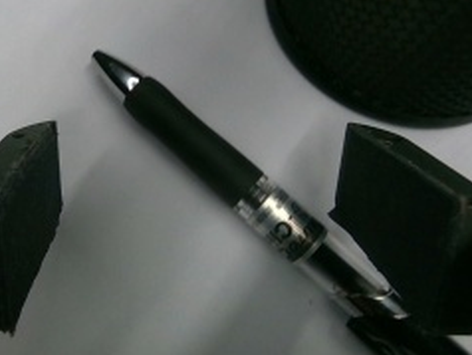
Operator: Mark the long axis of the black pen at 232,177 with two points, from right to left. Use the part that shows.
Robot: 393,329 and 97,50
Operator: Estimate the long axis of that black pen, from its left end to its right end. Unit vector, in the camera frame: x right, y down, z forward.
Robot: [0.73, 0.69, 0.01]
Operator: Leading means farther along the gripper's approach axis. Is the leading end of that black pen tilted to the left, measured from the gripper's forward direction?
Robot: yes
